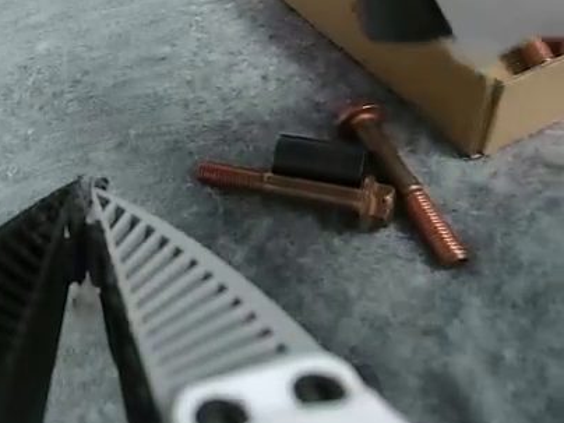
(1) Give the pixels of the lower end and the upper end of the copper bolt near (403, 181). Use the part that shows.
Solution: (458, 264) and (352, 104)
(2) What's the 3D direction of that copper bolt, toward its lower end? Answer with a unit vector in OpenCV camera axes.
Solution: x=0.35, y=0.79, z=-0.50
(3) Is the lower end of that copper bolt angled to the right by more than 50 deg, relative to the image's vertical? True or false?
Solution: false
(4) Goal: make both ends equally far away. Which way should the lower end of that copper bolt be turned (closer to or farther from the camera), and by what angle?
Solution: turn it farther from the camera by 29 deg
